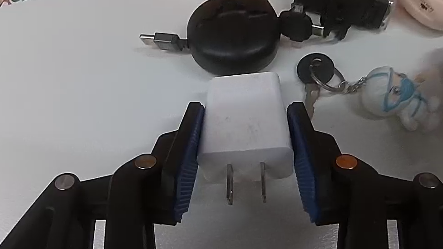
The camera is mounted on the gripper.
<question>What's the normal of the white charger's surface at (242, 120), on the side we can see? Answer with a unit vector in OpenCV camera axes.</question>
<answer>x=-0.18, y=-0.63, z=-0.75</answer>
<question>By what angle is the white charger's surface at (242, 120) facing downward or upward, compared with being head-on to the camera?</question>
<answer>40 deg upward</answer>
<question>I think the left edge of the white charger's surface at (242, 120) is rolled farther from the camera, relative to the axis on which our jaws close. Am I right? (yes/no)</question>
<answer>Yes</answer>
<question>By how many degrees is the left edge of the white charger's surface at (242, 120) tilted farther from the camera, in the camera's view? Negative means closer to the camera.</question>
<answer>10</answer>
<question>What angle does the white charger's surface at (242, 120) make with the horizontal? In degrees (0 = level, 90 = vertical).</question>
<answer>17 deg</answer>
